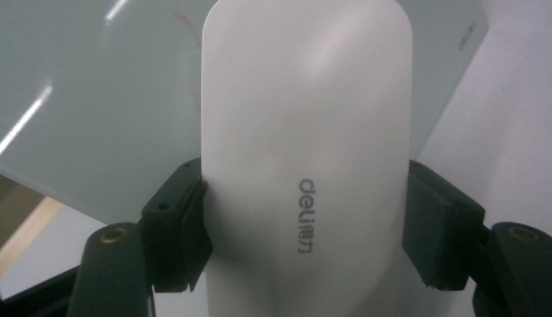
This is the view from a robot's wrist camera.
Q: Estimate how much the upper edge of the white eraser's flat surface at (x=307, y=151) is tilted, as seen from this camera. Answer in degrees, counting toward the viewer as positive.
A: 4
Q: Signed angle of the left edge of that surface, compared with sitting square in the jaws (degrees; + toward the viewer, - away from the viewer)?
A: -1
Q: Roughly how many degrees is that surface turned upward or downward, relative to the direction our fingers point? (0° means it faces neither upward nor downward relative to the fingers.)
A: upward by 12°
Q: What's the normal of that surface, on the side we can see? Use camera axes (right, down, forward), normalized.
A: (-0.01, 0.10, -1.00)
